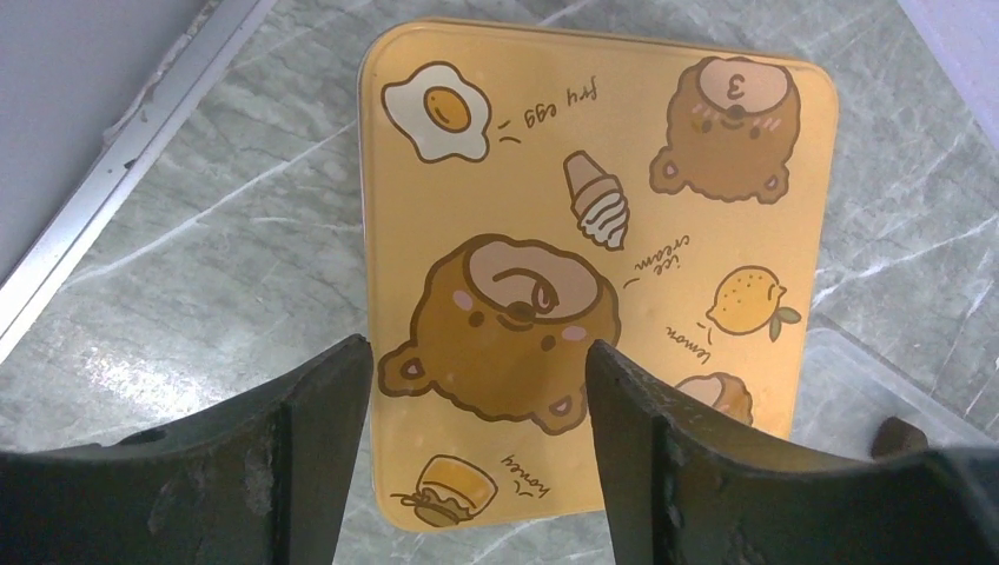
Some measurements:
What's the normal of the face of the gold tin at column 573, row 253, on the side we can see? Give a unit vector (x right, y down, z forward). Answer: [0.25, 0.21, -0.94]
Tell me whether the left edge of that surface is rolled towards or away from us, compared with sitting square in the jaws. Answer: Towards
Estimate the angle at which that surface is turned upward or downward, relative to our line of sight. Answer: Down by 10 degrees
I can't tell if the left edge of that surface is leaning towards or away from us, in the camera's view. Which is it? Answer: Towards
